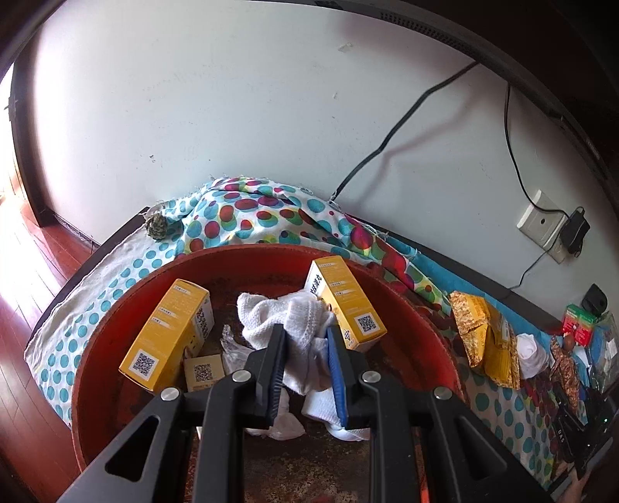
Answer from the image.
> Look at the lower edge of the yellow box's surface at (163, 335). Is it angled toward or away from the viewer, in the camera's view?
Toward.
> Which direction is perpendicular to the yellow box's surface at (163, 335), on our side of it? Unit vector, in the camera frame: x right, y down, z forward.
x=0.23, y=-0.71, z=-0.67
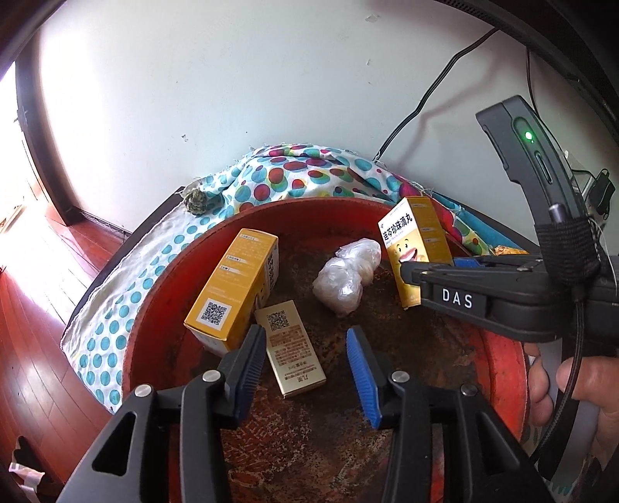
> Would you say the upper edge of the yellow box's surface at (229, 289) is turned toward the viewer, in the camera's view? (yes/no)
No.
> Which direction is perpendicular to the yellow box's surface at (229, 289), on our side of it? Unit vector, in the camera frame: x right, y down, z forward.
x=0.10, y=-0.65, z=-0.75
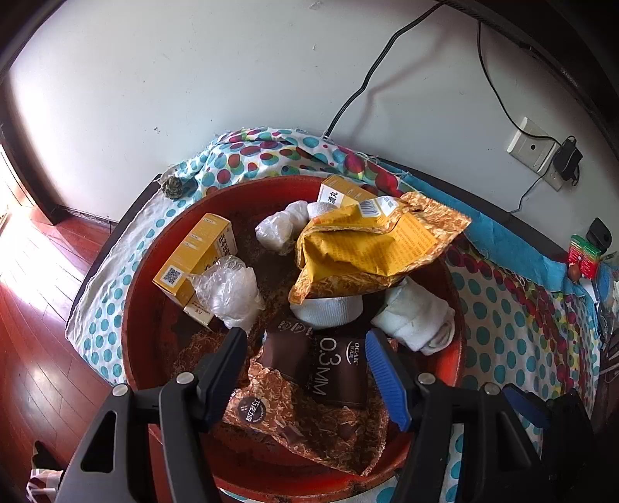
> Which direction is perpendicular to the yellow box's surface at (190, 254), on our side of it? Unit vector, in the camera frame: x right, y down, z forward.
x=0.11, y=-0.54, z=-0.83
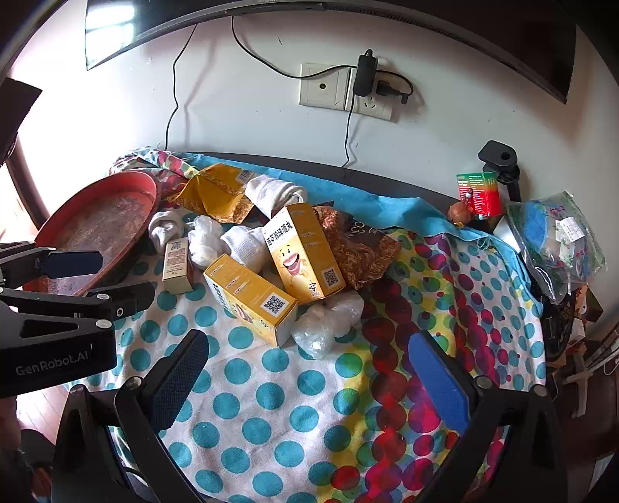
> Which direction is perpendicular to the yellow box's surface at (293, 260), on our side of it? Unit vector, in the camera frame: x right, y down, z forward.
x=-0.71, y=0.22, z=-0.67
